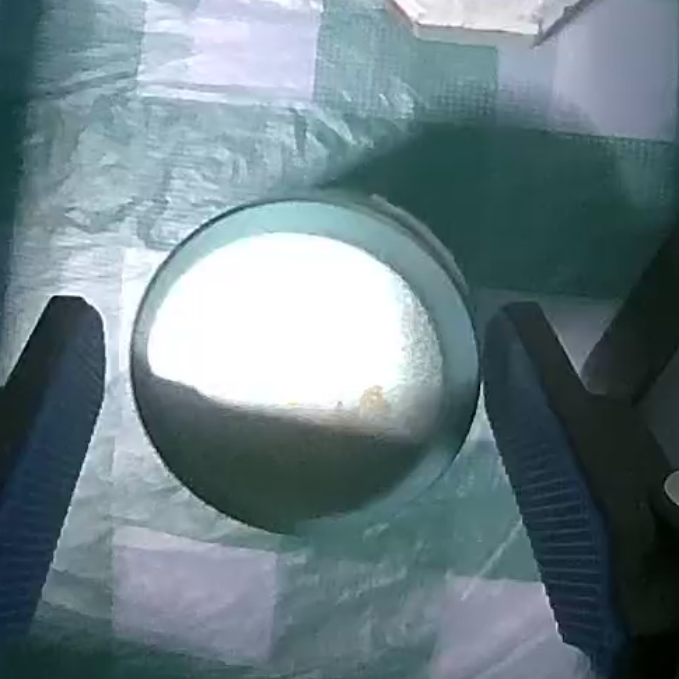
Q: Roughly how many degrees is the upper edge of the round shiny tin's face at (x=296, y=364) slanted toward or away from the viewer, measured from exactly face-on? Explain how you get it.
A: Normal (right, down, forward): (-0.09, 0.26, -0.96)
Result: toward the viewer by 17 degrees
